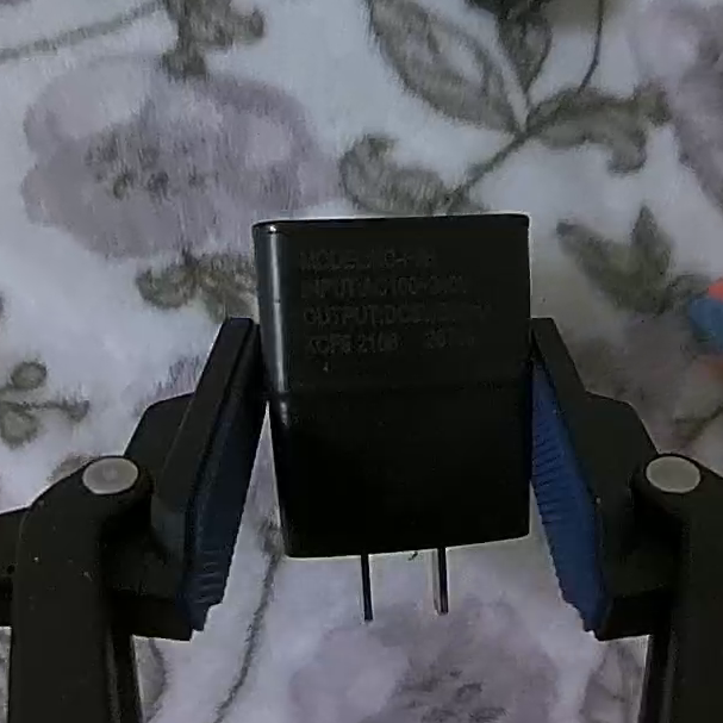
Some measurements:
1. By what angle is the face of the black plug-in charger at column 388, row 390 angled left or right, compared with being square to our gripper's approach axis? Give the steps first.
Normal (right, down, forward): x=0.07, y=0.17, z=-0.98
Fingers: x=0.01, y=-0.53, z=0.85
Result: 5 degrees right
